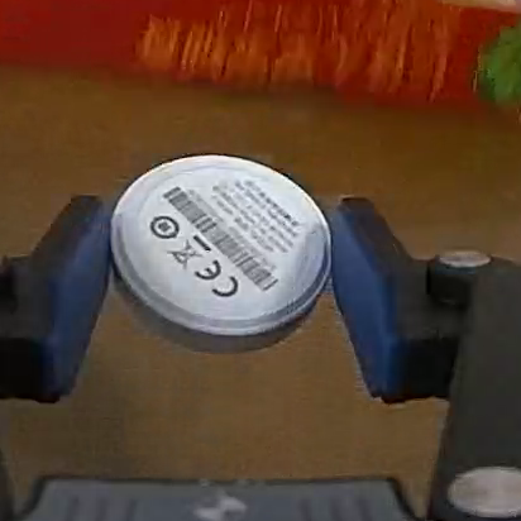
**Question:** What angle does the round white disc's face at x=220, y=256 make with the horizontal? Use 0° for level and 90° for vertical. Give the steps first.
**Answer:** Normal (right, down, forward): [0.09, -0.52, -0.85]
Up: [0.22, -0.75, -0.63]
Result: 20°

